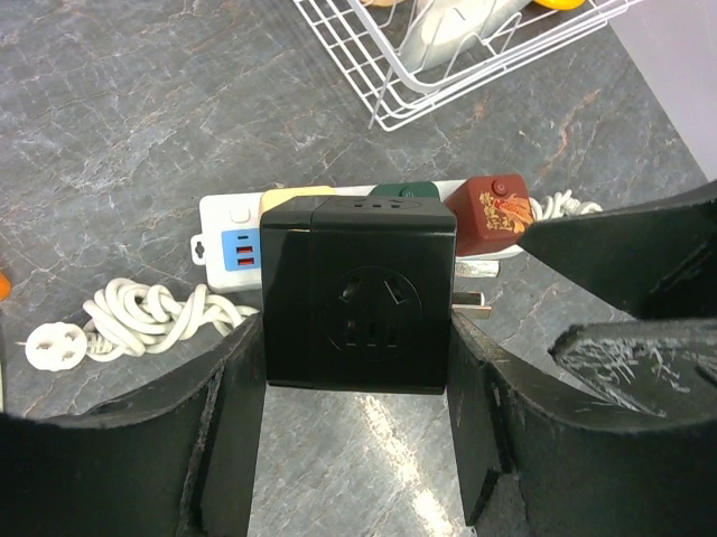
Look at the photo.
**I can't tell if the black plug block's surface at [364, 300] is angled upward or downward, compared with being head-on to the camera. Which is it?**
Down.

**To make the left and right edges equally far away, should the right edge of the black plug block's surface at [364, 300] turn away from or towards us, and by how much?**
Turn it 1 deg away from us.

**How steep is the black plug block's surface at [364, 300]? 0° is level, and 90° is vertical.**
30 deg.

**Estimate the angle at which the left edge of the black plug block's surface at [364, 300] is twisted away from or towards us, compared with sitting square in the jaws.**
1 deg away.

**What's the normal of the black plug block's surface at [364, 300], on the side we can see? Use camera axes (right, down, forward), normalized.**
[-0.03, 0.20, -0.98]

